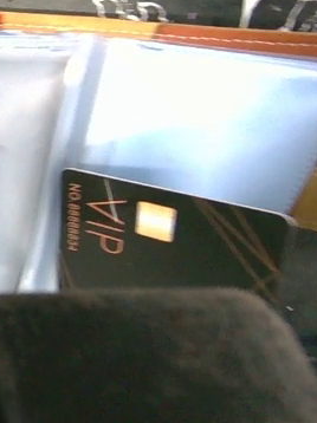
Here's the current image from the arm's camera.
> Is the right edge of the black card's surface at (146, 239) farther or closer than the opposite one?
closer
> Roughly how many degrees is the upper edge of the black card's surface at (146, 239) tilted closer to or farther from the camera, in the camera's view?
closer to the camera by 29 deg
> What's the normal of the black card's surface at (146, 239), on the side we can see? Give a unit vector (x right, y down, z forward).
[-0.27, 0.42, -0.87]
